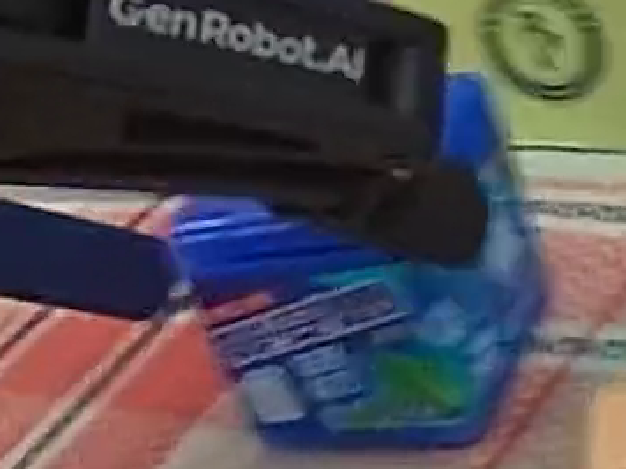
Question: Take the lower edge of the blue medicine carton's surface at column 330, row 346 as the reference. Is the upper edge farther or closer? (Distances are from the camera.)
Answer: Closer

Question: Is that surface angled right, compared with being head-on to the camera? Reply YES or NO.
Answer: NO

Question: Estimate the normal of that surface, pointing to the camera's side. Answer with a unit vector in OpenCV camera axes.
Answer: [-0.35, 0.50, -0.79]

